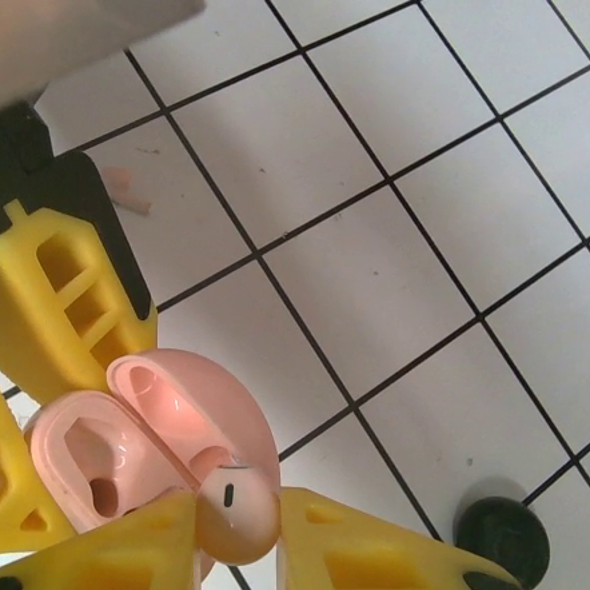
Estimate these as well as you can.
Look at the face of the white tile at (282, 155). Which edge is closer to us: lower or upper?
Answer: Lower
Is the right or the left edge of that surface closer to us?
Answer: Left
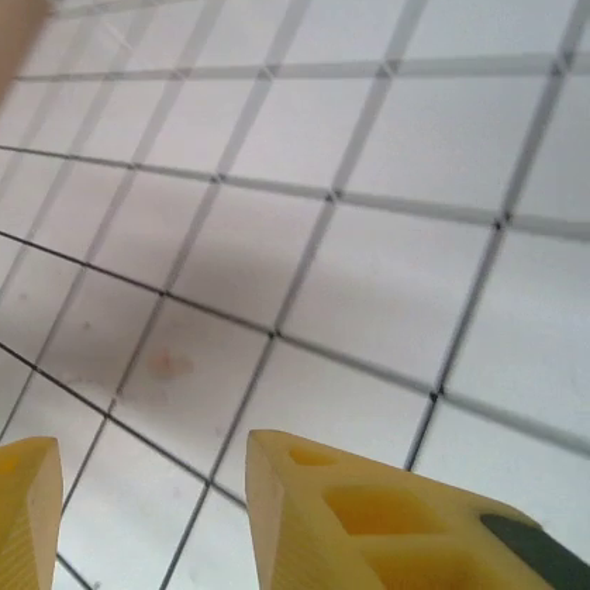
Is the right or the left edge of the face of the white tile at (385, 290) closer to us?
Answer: Right
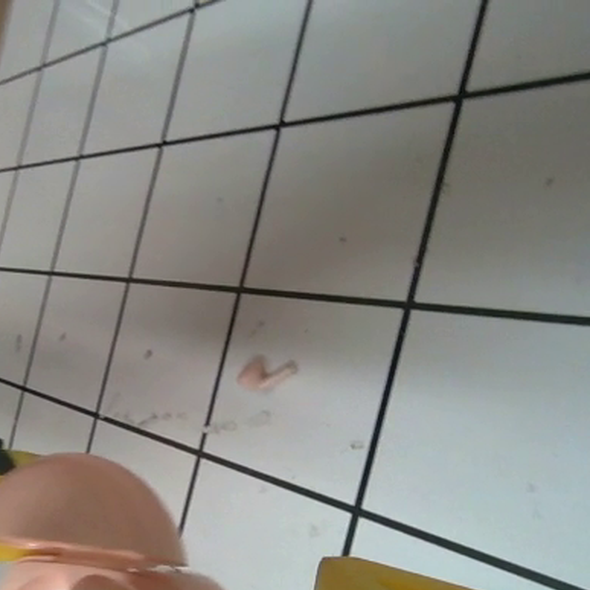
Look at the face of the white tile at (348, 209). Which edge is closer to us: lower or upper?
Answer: Lower
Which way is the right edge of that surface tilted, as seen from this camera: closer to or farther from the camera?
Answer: Closer
